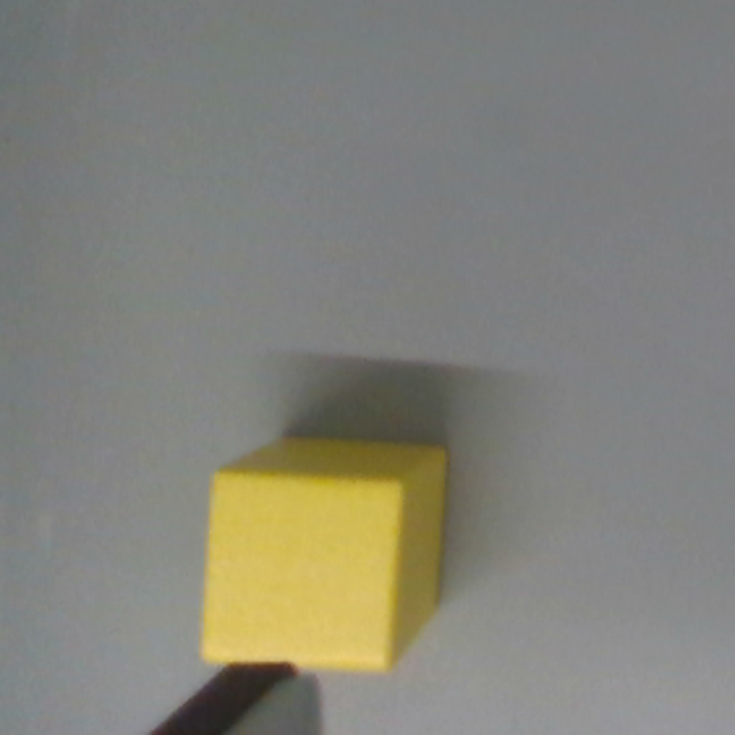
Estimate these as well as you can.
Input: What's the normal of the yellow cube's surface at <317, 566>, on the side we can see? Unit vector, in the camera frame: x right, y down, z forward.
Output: x=-0.21, y=0.10, z=-0.97
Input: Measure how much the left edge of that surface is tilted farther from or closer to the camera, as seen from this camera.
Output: 13 degrees farther from the camera
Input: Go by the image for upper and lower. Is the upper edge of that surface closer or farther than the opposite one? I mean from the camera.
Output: closer
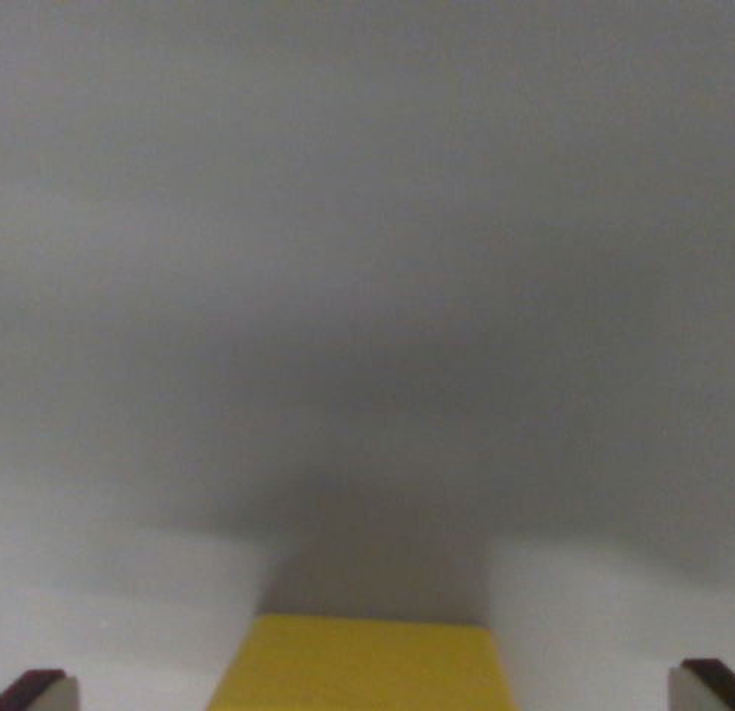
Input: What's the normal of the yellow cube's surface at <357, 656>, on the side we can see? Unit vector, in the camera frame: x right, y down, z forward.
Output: x=0.07, y=-1.00, z=-0.03
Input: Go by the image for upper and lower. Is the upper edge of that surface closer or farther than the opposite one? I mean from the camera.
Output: farther
